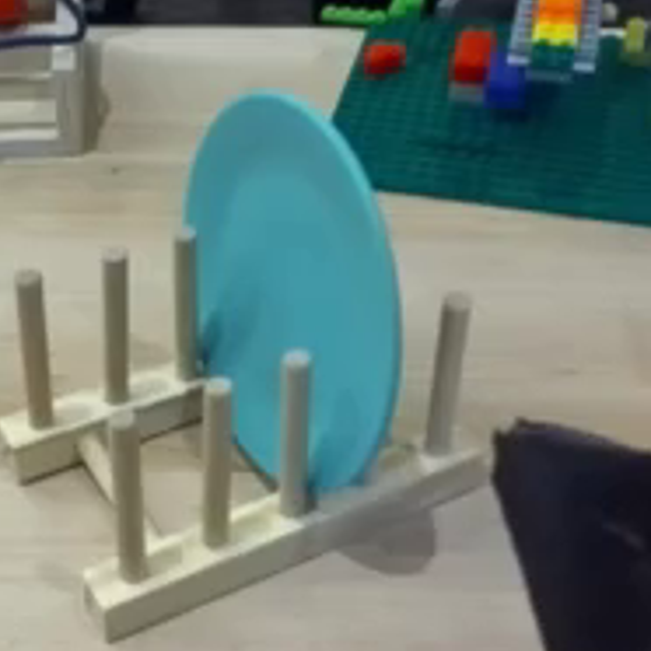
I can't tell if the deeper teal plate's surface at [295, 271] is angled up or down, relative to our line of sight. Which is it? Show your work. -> Normal (right, down, forward): [-0.86, 0.17, -0.49]
Result: down
